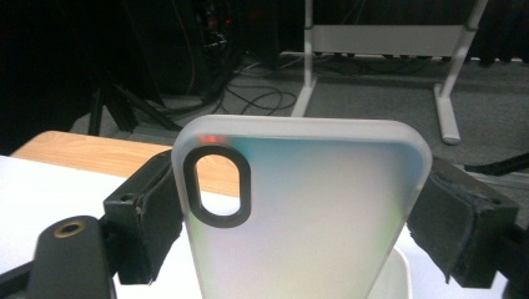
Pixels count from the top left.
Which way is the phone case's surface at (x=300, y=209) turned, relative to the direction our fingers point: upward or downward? downward
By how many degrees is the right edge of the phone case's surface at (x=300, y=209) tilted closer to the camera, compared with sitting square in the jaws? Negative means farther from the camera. 1
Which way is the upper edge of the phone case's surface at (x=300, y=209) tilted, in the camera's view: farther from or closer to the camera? closer to the camera
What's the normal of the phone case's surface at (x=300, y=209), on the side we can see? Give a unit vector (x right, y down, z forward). (-0.01, 0.50, -0.87)
